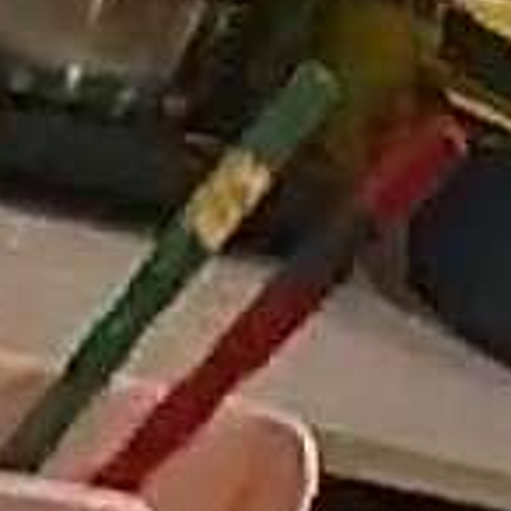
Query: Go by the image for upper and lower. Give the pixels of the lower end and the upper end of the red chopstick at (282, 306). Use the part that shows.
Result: (107, 498) and (457, 116)
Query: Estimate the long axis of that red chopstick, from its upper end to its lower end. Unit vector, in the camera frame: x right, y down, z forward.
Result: (-0.67, 0.74, 0.00)
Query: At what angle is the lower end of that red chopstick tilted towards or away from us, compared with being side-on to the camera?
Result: 0 degrees
